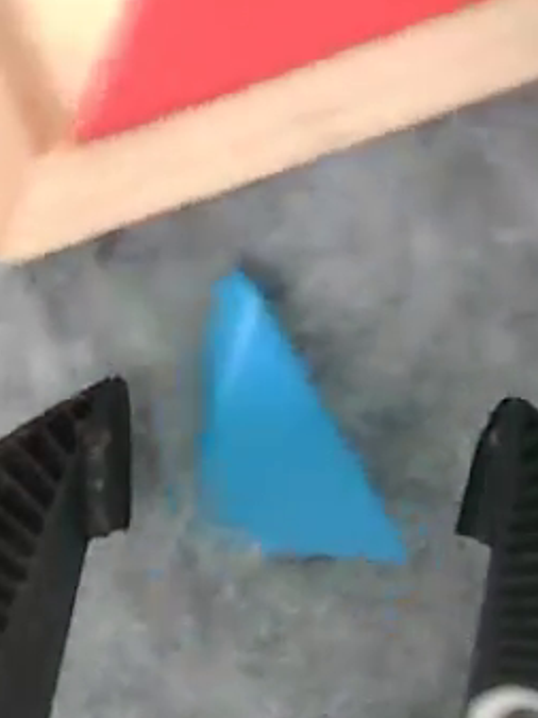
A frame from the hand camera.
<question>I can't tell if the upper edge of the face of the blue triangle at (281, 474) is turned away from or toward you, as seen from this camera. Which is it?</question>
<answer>Toward me.</answer>
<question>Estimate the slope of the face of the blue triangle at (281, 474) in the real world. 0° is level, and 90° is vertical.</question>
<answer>1 deg.</answer>
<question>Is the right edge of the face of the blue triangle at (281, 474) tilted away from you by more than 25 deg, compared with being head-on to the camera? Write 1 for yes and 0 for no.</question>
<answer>0</answer>
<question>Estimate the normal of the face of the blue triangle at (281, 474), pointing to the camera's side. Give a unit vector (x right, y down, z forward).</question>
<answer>(0.19, 0.45, -0.87)</answer>
